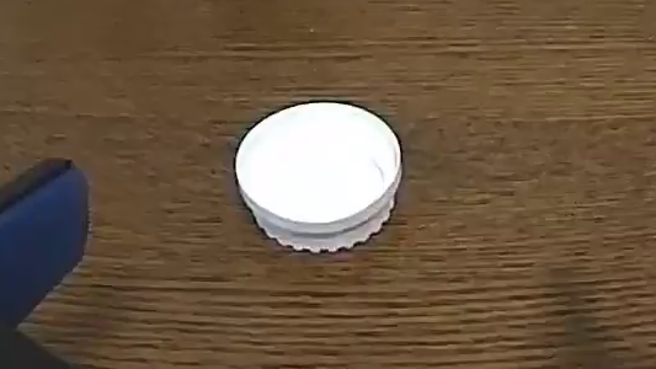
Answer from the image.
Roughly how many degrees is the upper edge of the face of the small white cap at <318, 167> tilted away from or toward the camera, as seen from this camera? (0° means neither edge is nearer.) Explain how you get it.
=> Normal (right, down, forward): (-0.07, -0.63, -0.78)
Result: 40 degrees away from the camera.
